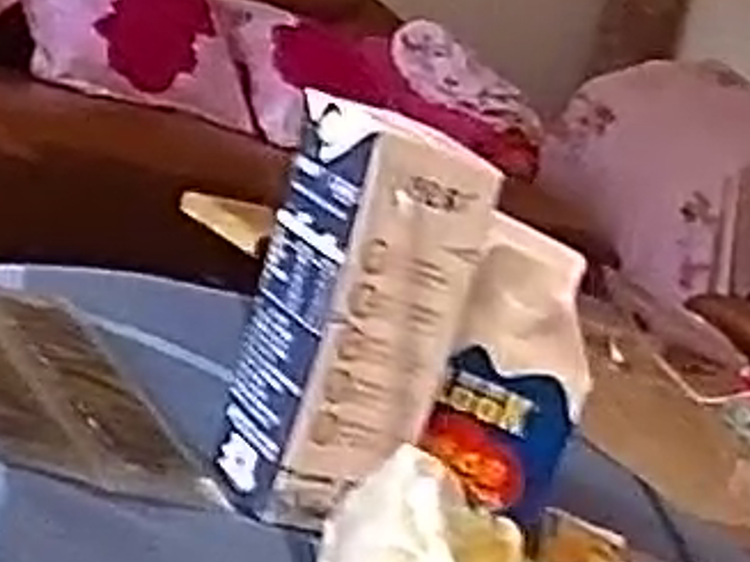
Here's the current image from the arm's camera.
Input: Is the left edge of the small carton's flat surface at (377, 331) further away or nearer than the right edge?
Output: nearer
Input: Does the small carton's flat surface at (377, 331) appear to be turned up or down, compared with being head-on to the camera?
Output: down
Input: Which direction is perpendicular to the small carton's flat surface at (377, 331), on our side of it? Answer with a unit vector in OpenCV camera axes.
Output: x=0.55, y=0.37, z=-0.75
